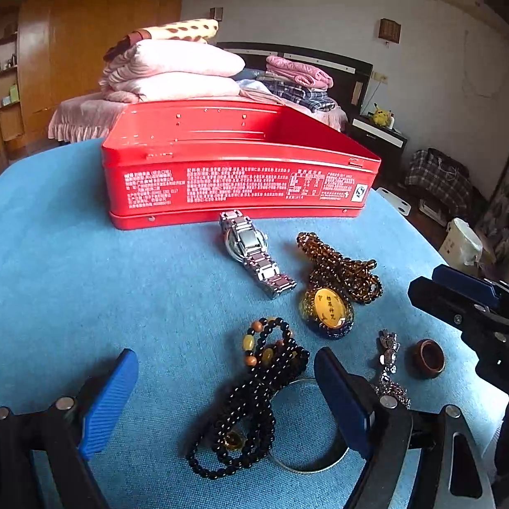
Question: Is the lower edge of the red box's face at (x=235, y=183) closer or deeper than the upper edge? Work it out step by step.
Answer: Normal (right, down, forward): x=0.32, y=0.66, z=-0.68
Result: Deeper.

